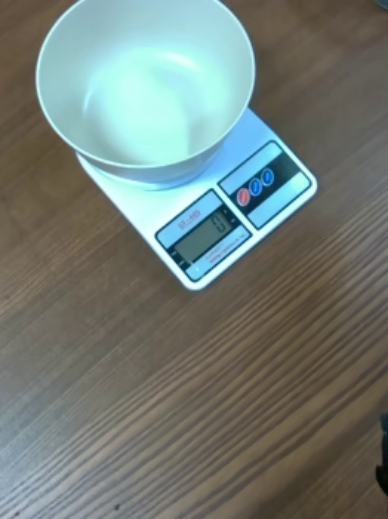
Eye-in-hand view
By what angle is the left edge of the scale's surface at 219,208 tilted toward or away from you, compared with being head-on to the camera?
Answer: 7° toward.
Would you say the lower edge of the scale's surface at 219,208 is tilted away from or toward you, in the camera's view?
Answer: Toward.
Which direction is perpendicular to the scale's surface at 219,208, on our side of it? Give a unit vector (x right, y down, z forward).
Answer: (0.07, -0.18, -0.98)
